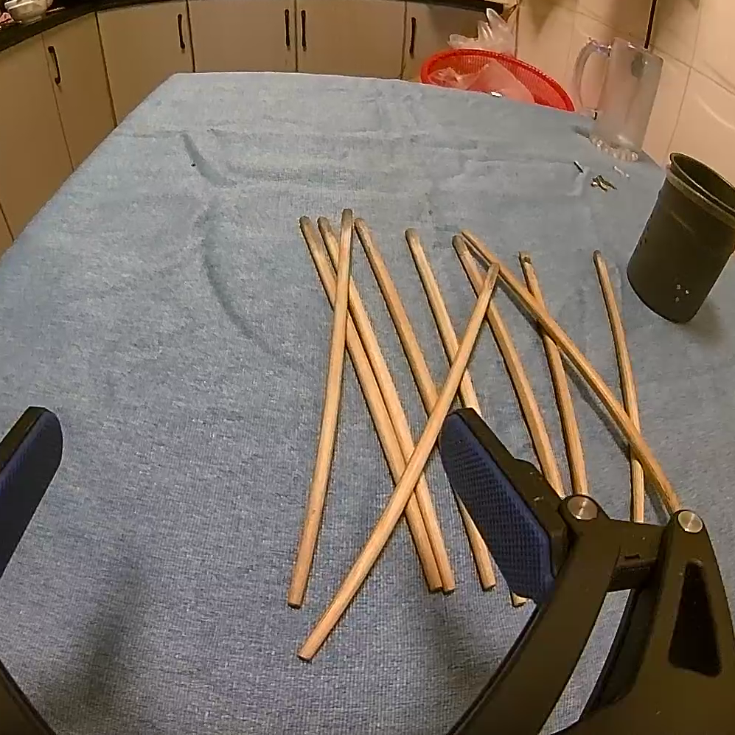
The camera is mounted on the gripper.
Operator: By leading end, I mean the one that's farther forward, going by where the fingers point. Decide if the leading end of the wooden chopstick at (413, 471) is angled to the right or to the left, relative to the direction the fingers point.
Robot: Right.
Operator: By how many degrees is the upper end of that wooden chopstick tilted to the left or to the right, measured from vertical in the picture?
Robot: 26° right.
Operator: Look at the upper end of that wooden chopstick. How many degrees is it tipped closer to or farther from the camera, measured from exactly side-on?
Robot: 34° farther.
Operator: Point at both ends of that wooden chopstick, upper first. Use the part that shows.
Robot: (493, 266) and (301, 658)
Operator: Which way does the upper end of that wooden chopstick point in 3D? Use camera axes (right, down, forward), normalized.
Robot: x=0.41, y=-0.70, z=0.59
